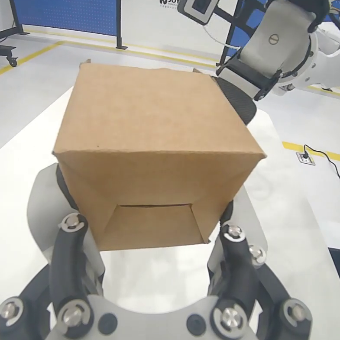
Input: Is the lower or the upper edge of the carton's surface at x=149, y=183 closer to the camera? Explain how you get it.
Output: Normal (right, down, forward): [0.17, 0.72, -0.68]
Result: Upper
